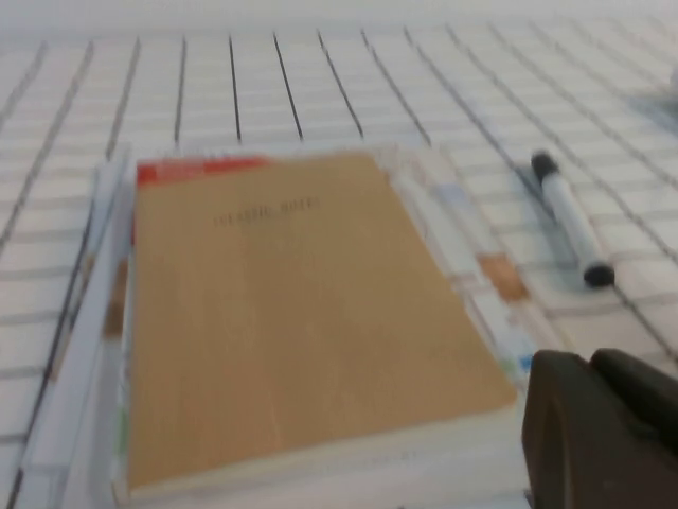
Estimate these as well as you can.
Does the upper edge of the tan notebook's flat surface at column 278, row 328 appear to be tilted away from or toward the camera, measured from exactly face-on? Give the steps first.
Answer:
Normal (right, down, forward): (-0.03, -0.78, -0.62)
Result: Away.
